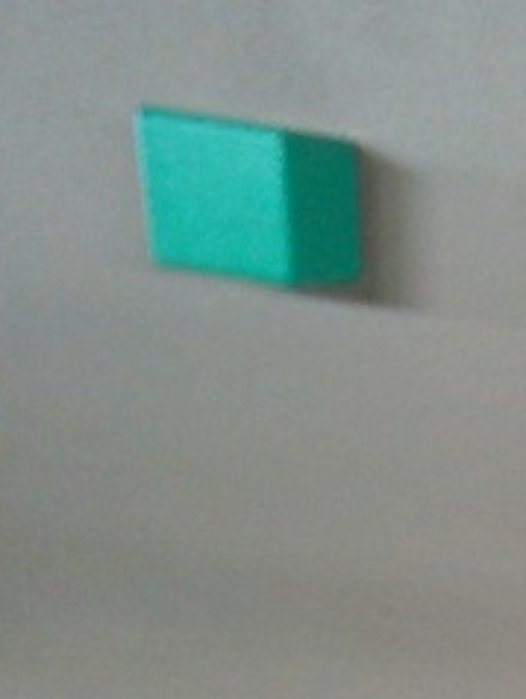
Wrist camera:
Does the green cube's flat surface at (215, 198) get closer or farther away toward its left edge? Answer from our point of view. Farther away.
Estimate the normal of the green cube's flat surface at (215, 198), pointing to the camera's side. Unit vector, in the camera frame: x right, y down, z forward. [-0.49, 0.11, -0.87]
